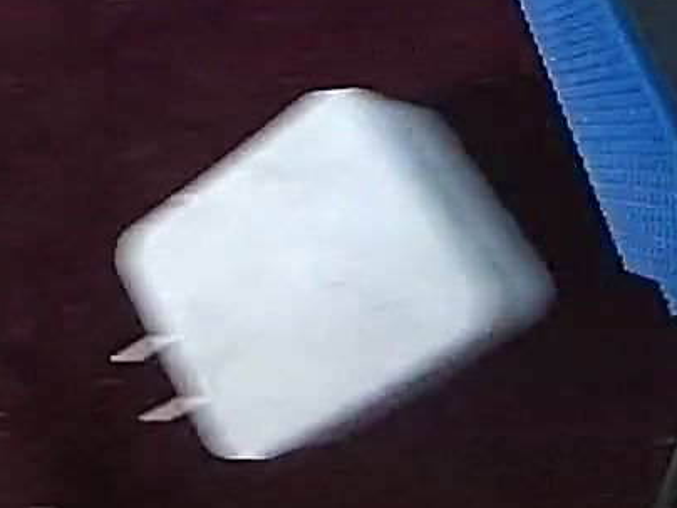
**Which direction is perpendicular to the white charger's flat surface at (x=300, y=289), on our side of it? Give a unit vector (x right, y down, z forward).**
(-0.48, -0.01, -0.88)

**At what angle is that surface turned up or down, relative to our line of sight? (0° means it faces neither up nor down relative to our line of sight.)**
down by 1 degree

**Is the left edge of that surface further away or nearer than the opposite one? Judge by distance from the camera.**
further away

